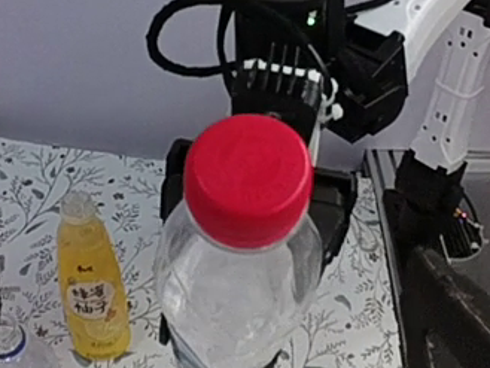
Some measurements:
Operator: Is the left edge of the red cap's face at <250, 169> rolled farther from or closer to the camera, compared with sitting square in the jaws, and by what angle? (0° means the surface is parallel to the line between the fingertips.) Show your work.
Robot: Normal (right, down, forward): x=-0.06, y=-0.39, z=-0.92
Line between the fingertips: x=1.00, y=-0.02, z=0.08
Result: 8 degrees farther
